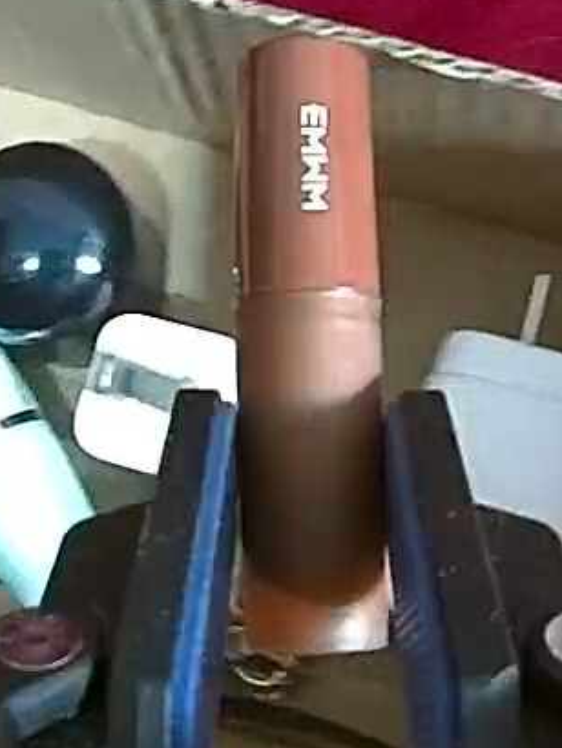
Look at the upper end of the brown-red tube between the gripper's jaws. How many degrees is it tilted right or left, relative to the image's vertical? 1° left
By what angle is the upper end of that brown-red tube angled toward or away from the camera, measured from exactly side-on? 7° away
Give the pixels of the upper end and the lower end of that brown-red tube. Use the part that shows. <307, 36> and <318, 653>
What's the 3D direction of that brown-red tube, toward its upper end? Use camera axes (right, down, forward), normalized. x=-0.01, y=-1.00, z=0.08
